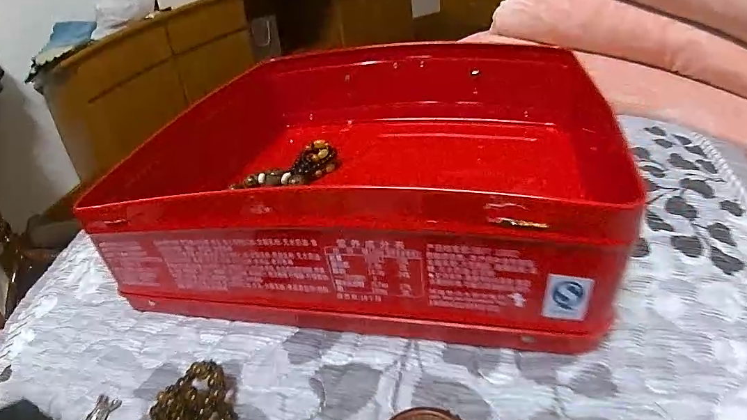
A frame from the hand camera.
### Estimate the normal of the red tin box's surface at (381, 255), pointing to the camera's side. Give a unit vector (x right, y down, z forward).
(-0.26, 0.54, -0.80)

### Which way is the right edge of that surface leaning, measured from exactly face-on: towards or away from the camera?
Towards the camera.

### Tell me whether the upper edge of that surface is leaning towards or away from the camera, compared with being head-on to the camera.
Towards the camera.

